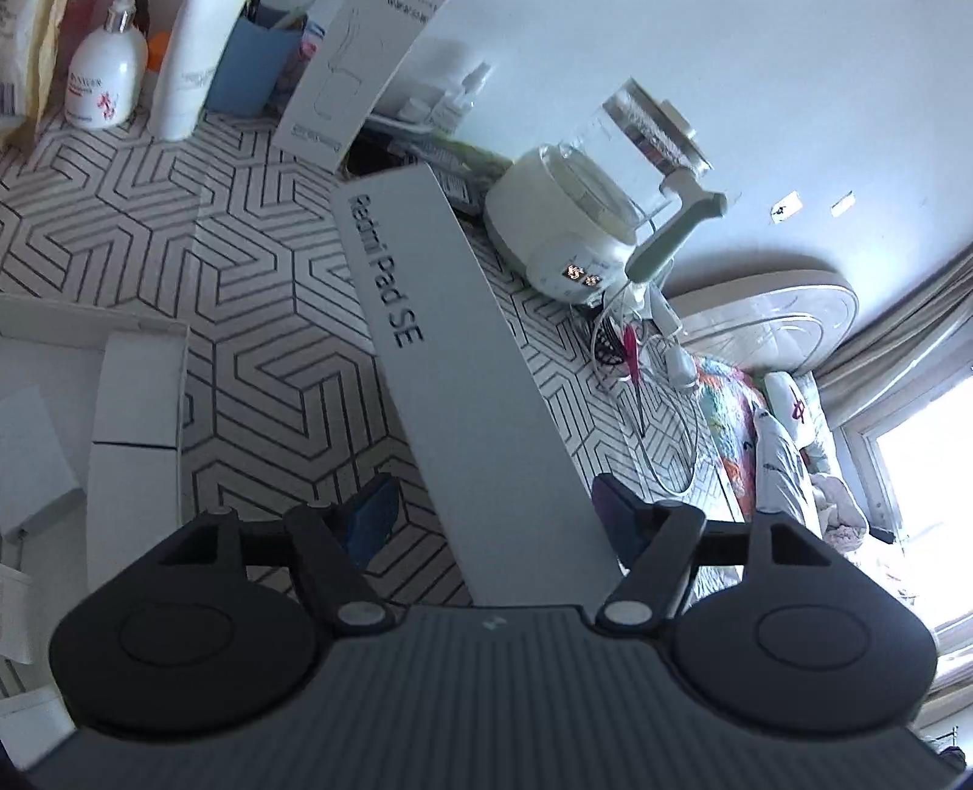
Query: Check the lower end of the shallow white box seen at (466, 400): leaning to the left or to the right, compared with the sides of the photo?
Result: right
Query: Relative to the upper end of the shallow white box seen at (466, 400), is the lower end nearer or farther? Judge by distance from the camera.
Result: nearer
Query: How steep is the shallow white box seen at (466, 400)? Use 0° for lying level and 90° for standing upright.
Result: 0°
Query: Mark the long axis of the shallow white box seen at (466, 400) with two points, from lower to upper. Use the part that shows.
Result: (563, 624) and (375, 172)
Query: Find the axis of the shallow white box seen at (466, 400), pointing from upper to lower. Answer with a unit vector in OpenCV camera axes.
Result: (0.38, 0.89, -0.26)
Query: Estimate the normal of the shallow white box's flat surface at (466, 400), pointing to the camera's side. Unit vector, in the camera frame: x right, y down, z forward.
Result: (0.06, -0.31, -0.95)
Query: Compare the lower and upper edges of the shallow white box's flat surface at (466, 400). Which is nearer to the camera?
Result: lower
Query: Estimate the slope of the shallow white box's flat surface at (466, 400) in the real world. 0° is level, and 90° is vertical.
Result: 36°
